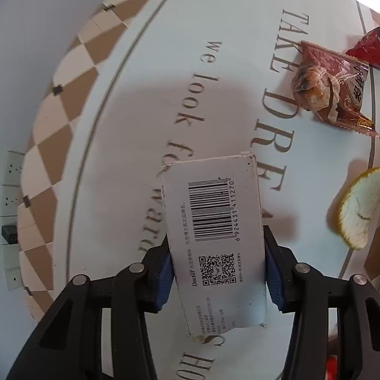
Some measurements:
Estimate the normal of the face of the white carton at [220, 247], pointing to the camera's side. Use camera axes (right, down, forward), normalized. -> (-0.14, 0.04, -0.99)
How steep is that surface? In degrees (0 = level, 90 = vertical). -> 4 degrees
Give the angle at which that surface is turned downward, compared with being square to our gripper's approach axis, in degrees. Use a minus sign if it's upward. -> -16
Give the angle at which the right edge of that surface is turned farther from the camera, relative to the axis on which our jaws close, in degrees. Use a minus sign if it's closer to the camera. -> 0
